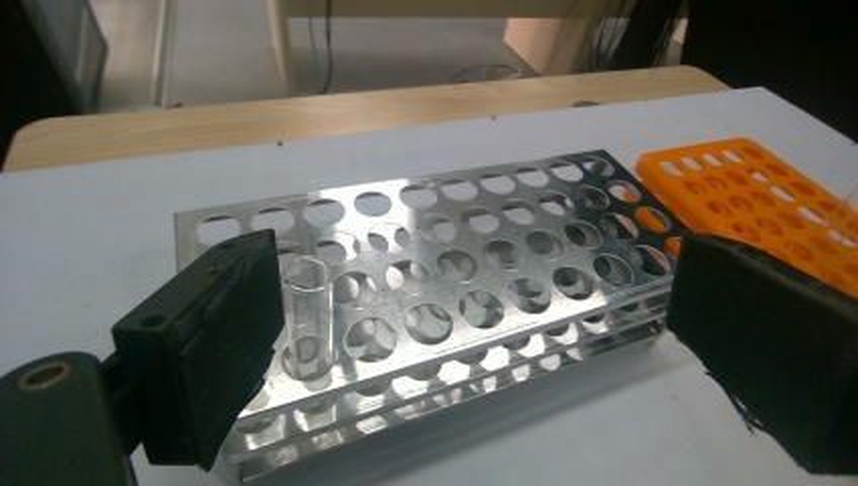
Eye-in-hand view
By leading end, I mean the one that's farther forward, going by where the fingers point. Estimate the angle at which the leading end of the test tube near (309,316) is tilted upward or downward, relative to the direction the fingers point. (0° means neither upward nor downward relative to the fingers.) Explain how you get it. Ends: upper (307,256); lower (311,380)
Axis, lower to upper (right, down, forward): (-0.20, -0.76, 0.62)
Fingers: (0.00, -0.30, 0.95)
Result: 33° up.
